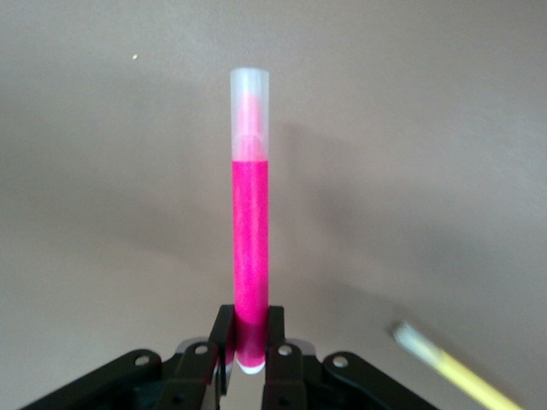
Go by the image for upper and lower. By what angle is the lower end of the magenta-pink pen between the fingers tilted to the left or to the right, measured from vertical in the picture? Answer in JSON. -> {"direction": "none", "degrees": 0}
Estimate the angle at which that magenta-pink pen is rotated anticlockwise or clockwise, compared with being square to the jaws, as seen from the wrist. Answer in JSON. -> {"direction": "clockwise", "degrees": 1}
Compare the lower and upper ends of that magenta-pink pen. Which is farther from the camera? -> Lower
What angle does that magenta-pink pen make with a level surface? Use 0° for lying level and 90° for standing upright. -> 4°
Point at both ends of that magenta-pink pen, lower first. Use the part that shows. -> <251, 373> and <250, 68>
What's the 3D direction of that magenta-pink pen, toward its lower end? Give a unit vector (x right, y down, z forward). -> (-0.01, 0.99, 0.16)
